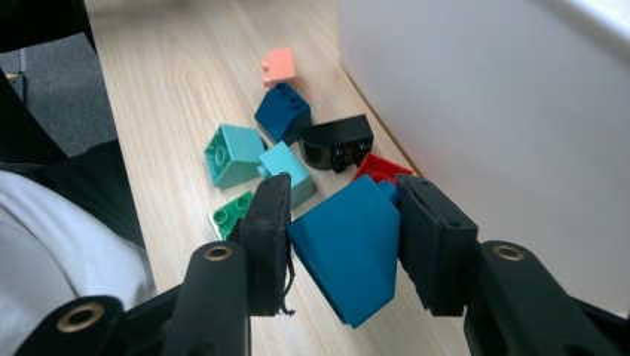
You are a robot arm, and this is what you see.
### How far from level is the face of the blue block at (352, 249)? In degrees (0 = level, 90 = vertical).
19°

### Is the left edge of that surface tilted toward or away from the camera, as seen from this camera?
Toward

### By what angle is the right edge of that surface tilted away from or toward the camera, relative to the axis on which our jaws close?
6° away

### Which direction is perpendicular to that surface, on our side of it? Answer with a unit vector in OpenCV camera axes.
[0.12, -0.19, -0.97]

